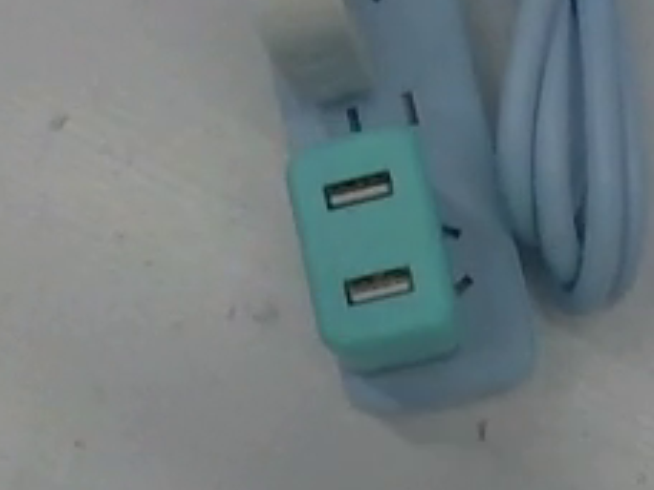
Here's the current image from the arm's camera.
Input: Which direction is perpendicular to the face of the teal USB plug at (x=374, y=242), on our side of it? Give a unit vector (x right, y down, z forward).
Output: x=-0.05, y=-0.19, z=-0.98
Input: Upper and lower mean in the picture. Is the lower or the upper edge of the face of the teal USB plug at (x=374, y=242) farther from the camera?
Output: upper
